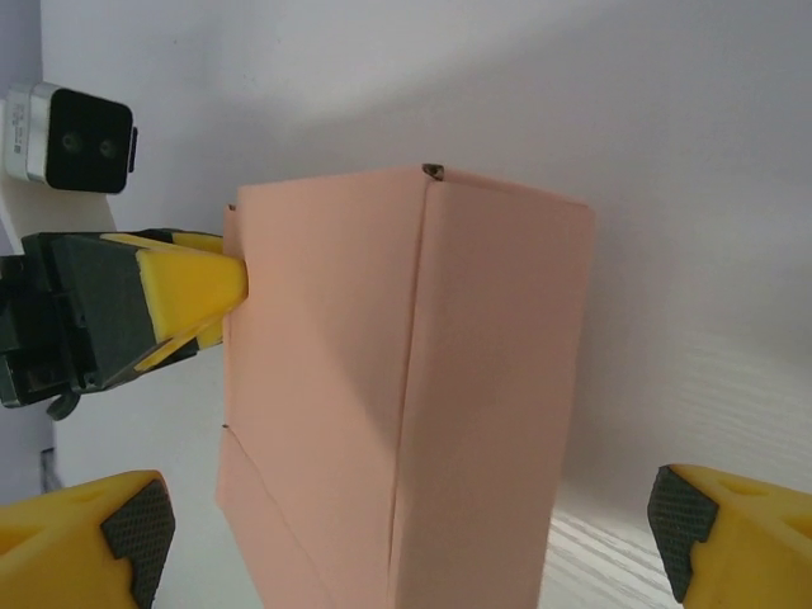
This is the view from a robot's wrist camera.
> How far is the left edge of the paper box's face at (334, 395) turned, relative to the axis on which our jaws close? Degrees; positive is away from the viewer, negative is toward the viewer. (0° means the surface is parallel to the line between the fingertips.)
56
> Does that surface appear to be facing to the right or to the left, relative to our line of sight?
Left.
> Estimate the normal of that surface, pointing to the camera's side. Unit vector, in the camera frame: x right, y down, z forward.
x=-0.84, y=0.01, z=-0.55
